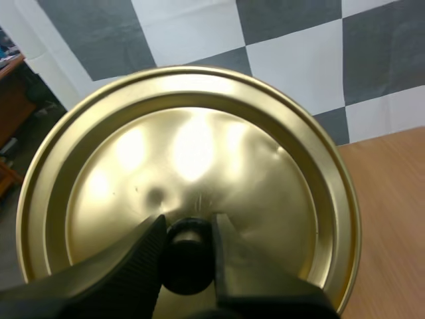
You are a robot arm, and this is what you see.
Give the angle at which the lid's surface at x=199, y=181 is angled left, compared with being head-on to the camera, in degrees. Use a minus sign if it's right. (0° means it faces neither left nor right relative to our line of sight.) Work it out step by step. Normal (right, down, forward): [-0.03, 0.00, -1.00]
Result: 5
